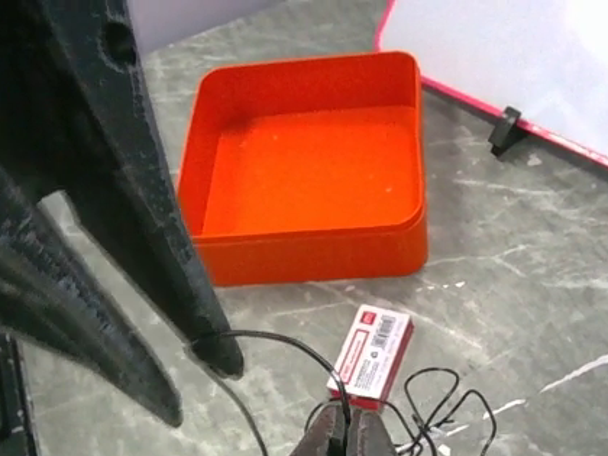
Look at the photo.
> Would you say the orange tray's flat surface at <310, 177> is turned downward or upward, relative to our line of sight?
Upward
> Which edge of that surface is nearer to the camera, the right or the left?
The right edge
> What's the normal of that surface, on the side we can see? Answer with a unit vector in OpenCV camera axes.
x=-0.20, y=-0.61, z=-0.76
